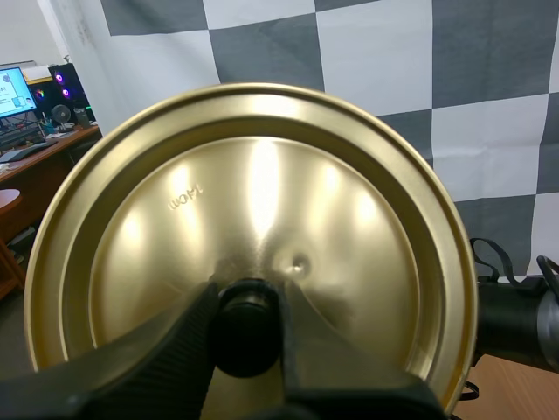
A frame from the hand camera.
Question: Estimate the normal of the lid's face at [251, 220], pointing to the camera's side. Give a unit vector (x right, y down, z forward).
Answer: [-0.03, -0.02, -1.00]

